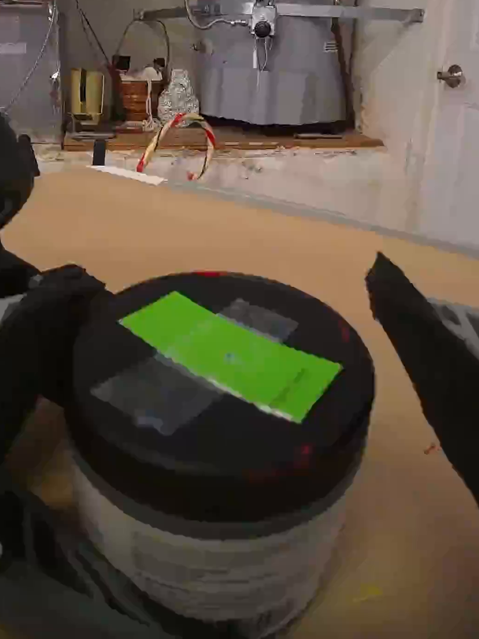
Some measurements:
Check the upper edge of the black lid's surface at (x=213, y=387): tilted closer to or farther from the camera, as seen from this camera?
farther

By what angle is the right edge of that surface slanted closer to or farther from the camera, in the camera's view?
farther by 4 degrees

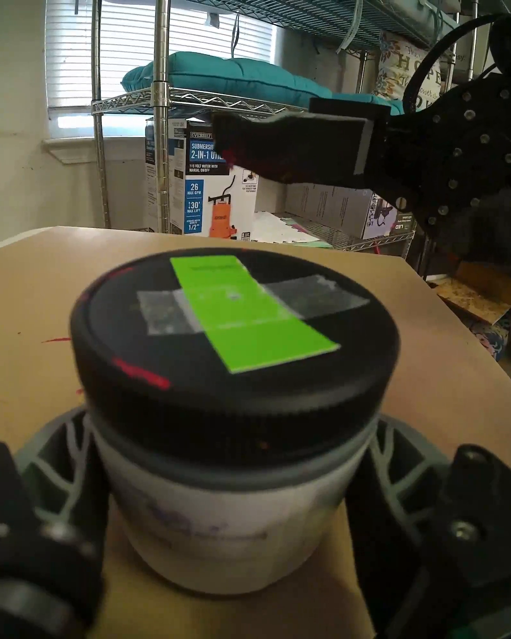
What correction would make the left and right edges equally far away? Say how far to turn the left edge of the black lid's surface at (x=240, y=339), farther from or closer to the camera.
turn it farther from the camera by 8 degrees

